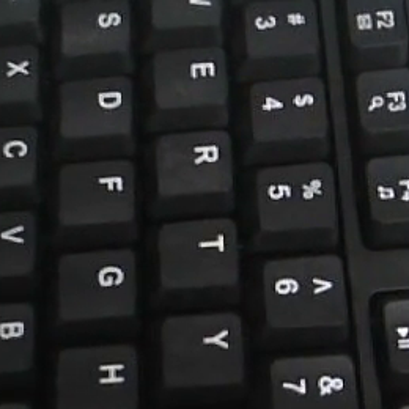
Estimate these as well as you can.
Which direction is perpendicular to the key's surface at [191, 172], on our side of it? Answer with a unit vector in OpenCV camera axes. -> (-0.08, -0.46, -0.89)
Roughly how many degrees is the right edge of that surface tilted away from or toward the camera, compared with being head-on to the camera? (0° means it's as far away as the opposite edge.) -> 6° toward
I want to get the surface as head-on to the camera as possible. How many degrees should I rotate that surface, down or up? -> Turn it 30° down
